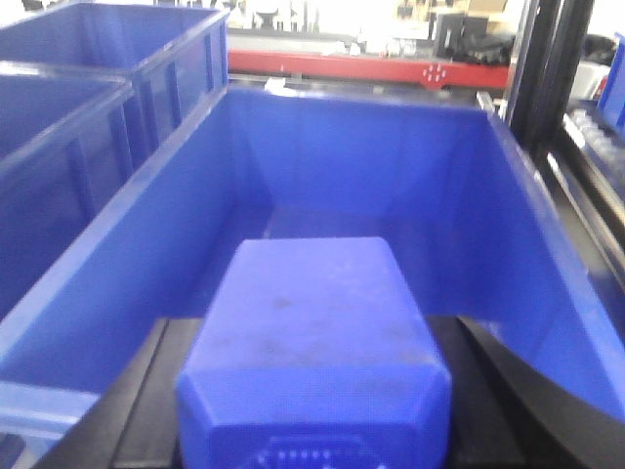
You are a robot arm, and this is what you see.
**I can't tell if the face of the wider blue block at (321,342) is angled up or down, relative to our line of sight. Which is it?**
Up.

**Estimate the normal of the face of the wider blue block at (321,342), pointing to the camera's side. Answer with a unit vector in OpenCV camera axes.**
(-0.01, -0.91, -0.42)

